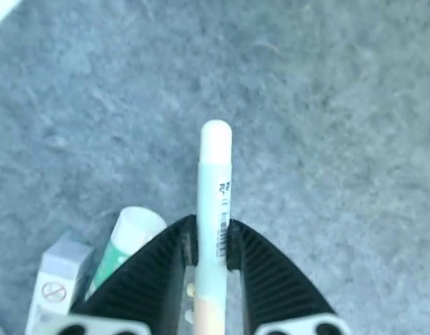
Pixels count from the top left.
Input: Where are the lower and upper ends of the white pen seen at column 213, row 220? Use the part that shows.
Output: column 208, row 334 and column 217, row 119
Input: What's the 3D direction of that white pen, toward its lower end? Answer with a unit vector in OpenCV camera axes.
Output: [-0.04, 0.99, 0.15]
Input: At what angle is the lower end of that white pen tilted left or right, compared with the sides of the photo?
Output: left by 2 degrees
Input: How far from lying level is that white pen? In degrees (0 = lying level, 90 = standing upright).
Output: 7 degrees
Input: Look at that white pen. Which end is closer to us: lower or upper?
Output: upper
